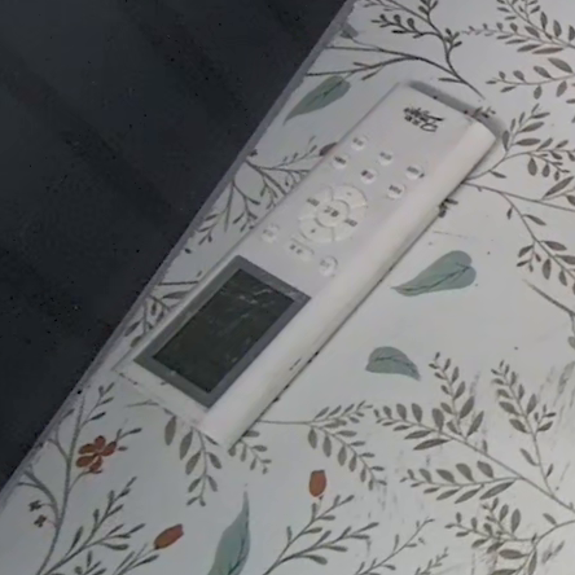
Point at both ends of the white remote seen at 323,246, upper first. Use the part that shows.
454,98 and 175,414
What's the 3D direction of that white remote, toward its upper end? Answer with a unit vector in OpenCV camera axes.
x=0.61, y=-0.77, z=0.16
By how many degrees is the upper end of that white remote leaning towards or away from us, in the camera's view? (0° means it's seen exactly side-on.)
12° away from us
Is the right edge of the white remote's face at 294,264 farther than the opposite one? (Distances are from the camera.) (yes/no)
No
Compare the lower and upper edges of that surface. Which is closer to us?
The lower edge
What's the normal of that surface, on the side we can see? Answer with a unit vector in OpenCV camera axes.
x=-0.45, y=-0.51, z=-0.73
